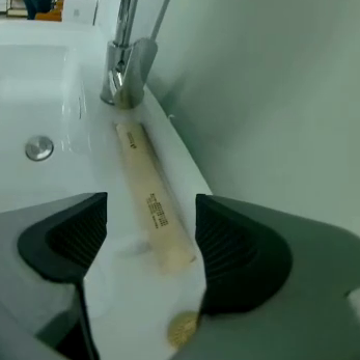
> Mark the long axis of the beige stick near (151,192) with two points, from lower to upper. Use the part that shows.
(180,271) and (127,120)
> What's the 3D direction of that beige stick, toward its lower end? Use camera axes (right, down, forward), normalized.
x=0.39, y=0.91, z=-0.13
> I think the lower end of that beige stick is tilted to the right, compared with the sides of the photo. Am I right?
yes
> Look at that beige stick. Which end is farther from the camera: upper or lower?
upper
